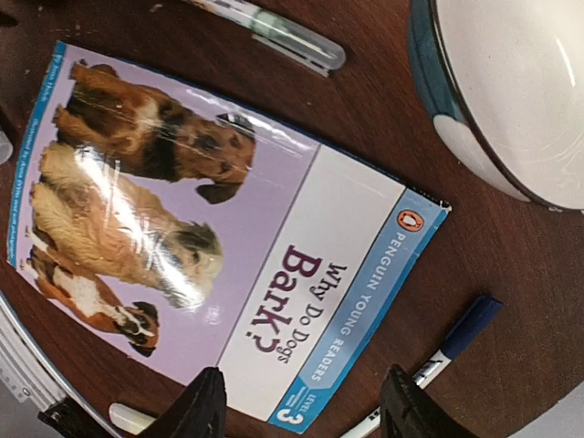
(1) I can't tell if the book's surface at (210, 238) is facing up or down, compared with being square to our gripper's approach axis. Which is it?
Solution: Up
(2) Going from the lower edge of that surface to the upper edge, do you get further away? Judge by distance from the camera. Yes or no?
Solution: No
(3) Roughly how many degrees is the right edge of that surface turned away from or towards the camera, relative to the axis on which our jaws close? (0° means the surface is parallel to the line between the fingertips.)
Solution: 1° towards
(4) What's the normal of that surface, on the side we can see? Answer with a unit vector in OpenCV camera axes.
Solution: [-0.04, 0.16, -0.99]
